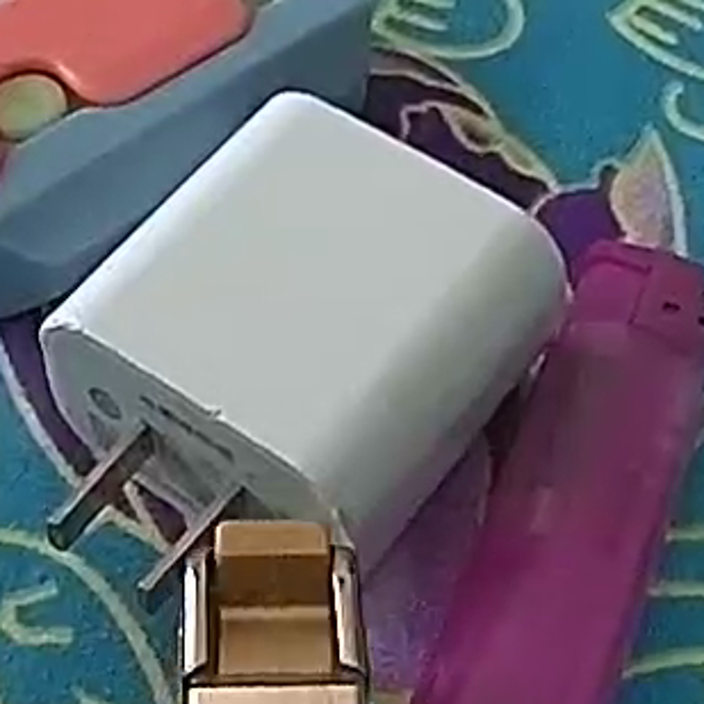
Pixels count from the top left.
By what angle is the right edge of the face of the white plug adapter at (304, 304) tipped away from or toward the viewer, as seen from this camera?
Away from the viewer by 1°

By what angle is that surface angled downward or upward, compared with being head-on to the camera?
Upward by 36°

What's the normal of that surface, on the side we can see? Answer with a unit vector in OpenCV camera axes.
x=0.04, y=-0.56, z=-0.83

